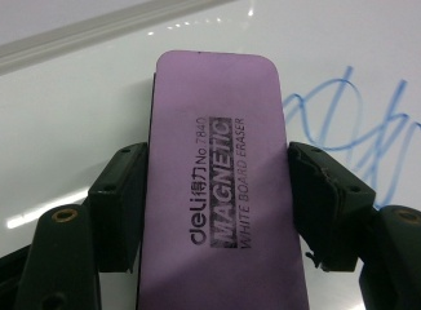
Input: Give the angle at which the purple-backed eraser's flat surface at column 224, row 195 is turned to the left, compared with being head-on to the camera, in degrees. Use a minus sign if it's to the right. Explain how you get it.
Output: Normal (right, down, forward): (0.12, -0.39, -0.91)
Result: -10
